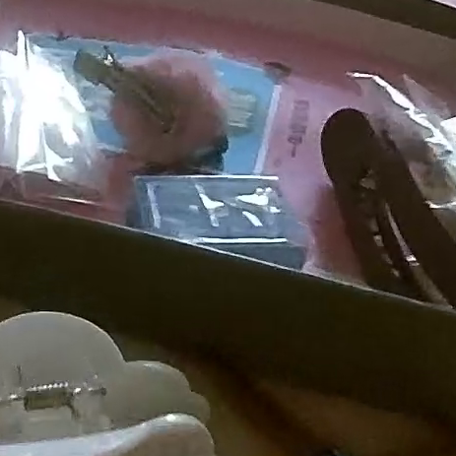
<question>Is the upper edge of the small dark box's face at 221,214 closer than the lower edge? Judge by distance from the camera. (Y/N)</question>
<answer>N</answer>
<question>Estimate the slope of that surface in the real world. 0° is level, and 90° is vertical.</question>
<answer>5 degrees.</answer>
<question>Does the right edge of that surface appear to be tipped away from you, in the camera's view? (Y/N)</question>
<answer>Y</answer>
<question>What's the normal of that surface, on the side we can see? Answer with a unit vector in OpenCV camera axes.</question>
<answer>(0.17, -0.72, -0.67)</answer>
